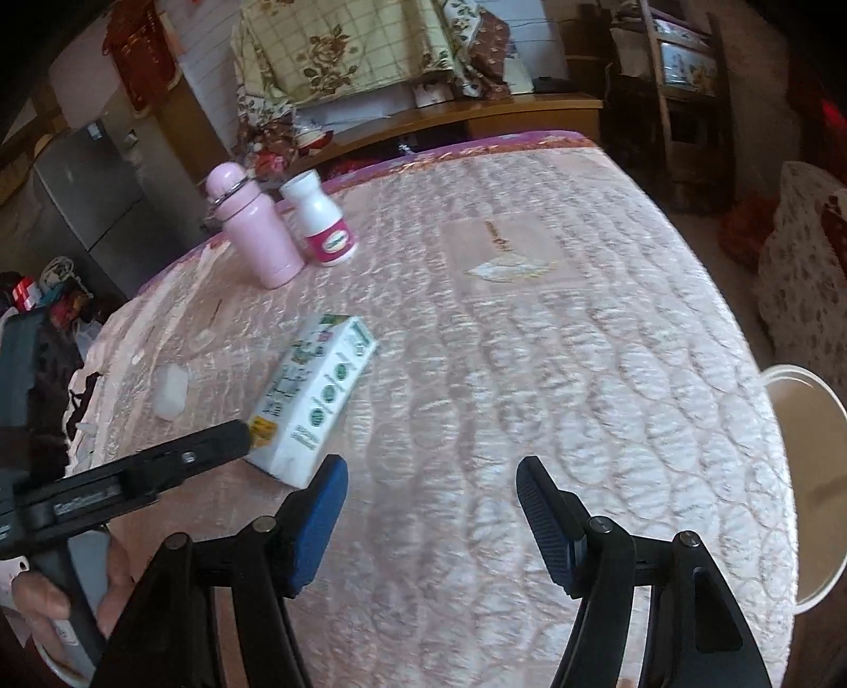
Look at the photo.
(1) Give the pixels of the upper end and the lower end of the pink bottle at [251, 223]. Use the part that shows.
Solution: [218, 165] and [287, 282]
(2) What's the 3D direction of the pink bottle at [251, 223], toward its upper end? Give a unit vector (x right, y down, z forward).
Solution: (-0.29, -0.68, -0.67)
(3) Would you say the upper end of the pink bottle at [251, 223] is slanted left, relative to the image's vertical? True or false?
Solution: true
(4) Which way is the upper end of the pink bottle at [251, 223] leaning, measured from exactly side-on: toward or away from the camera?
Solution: toward
